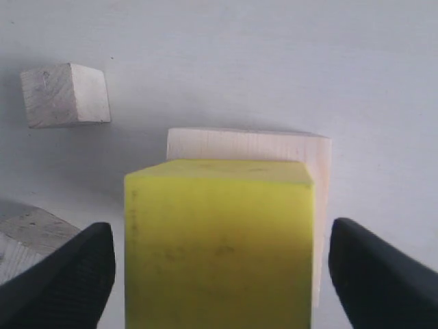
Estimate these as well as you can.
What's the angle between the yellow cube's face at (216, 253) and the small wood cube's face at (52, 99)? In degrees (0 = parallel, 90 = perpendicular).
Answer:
4 degrees.
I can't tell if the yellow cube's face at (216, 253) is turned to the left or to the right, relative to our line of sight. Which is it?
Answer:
Left.
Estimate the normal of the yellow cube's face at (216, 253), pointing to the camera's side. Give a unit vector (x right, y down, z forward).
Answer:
[-0.16, 0.07, -0.99]
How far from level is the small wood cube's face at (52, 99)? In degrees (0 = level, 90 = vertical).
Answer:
0 degrees.
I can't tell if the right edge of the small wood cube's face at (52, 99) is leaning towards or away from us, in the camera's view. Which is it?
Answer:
Towards.
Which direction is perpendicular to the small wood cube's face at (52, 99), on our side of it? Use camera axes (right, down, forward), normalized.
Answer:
[-0.20, 0.12, -0.97]
